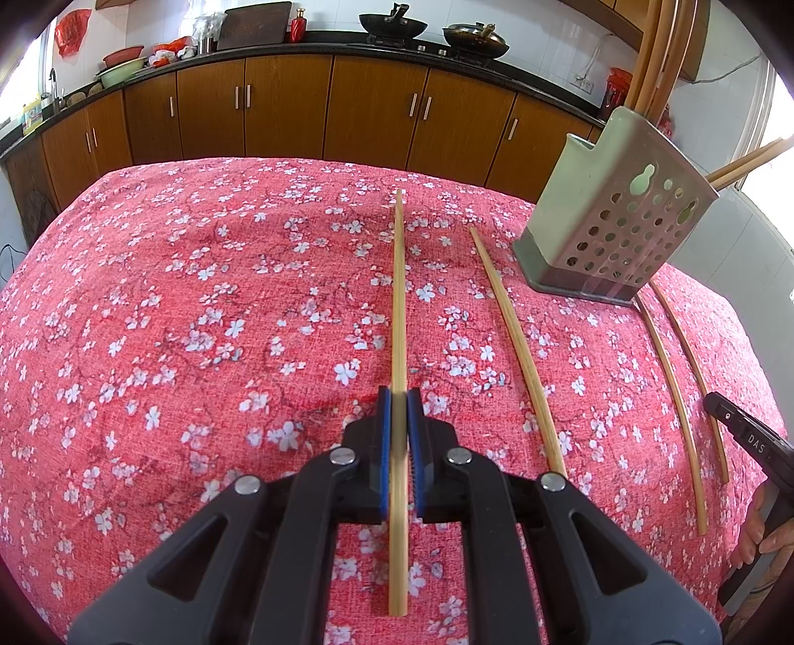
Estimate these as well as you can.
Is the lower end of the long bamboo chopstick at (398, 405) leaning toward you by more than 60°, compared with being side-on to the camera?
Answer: no
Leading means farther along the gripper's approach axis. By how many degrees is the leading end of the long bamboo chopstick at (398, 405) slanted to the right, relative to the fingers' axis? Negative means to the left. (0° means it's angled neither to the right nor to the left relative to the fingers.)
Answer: 1
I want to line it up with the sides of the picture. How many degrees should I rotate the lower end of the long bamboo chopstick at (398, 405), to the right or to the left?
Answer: 0°
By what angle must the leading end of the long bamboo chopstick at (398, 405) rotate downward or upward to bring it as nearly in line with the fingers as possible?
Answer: turn it 36° downward
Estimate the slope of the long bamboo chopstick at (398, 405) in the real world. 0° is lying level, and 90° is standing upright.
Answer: 0°
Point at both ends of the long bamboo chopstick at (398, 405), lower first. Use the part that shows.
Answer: (397, 616) and (399, 189)
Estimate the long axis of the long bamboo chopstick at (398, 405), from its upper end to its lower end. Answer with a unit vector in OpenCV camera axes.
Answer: [-0.01, 0.78, -0.62]
